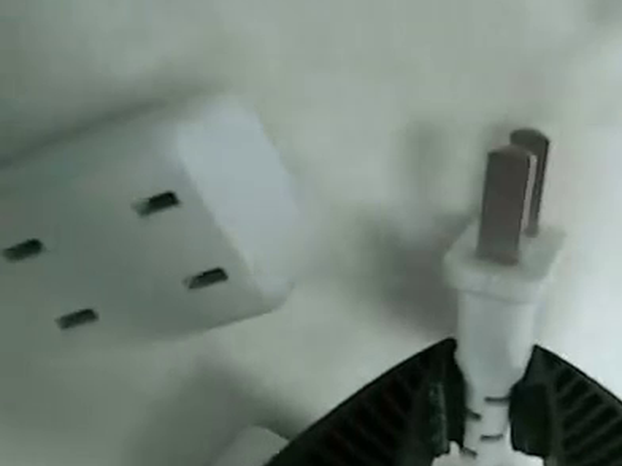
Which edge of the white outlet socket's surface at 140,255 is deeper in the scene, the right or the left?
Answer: left
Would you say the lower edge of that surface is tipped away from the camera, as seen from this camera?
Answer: yep
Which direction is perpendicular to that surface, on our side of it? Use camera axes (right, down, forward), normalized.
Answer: [-0.27, 0.45, -0.85]
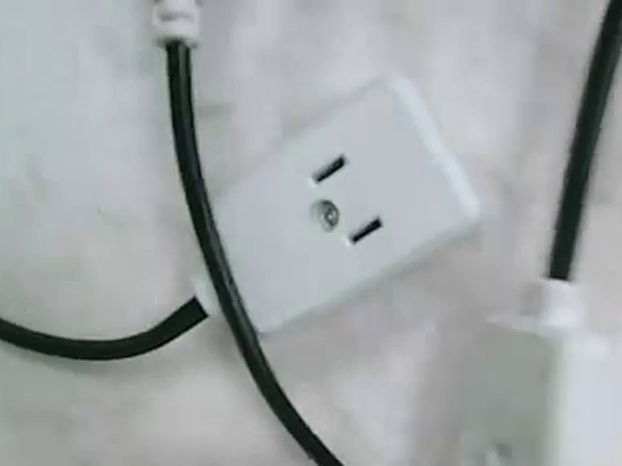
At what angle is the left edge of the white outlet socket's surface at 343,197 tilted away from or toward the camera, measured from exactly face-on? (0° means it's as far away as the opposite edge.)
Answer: away by 23 degrees
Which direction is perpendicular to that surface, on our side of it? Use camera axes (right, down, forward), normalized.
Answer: [-0.43, 0.05, -0.90]
